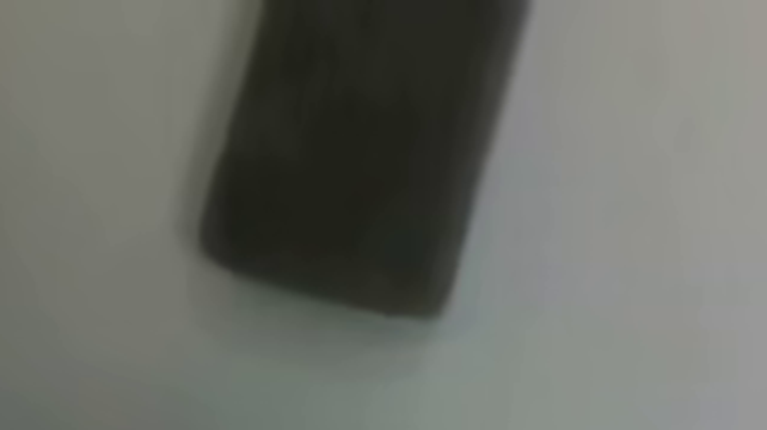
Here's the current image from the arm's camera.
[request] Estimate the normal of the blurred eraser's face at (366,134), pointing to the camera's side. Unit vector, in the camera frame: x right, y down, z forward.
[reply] [-0.05, -0.21, -0.98]
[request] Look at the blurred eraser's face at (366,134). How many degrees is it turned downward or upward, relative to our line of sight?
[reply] 15 deg upward
